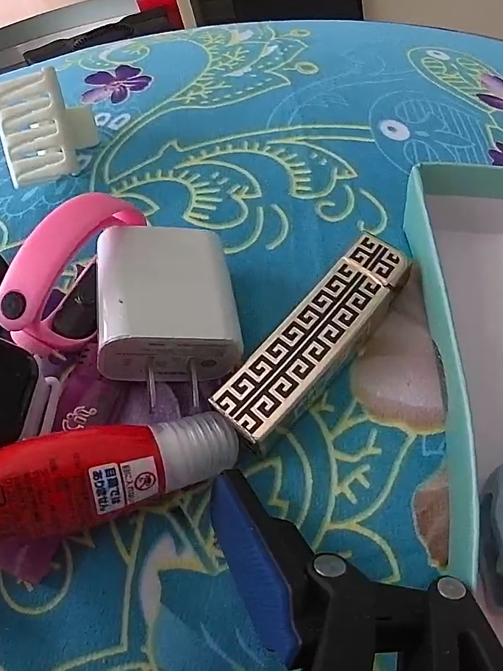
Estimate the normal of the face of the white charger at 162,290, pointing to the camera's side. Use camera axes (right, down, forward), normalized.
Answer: x=0.33, y=-0.48, z=-0.81
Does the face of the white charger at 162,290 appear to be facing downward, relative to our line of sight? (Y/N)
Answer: N
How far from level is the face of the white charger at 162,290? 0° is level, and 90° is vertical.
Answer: 21 degrees
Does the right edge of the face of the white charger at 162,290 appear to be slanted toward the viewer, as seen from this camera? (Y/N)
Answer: N
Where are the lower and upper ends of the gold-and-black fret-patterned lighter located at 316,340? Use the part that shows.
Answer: 233,430 and 392,244
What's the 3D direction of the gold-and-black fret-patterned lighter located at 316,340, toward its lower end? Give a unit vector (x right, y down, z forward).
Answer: x=-0.66, y=0.67, z=-0.36
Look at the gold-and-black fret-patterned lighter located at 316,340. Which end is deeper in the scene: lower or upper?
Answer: upper
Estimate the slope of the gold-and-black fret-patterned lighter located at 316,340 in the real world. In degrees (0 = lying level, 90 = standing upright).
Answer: 1 degree
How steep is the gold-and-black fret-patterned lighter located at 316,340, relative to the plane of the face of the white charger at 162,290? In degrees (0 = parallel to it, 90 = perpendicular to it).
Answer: 14 degrees
